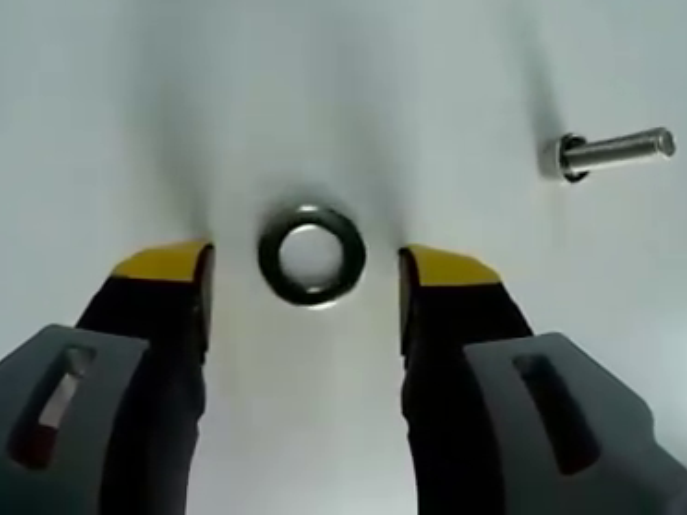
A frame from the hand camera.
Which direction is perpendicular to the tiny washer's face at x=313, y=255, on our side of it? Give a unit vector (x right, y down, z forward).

[0.10, 0.18, -0.98]

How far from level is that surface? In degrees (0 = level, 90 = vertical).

1°

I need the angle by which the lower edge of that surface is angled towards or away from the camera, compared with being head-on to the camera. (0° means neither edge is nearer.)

away by 10°

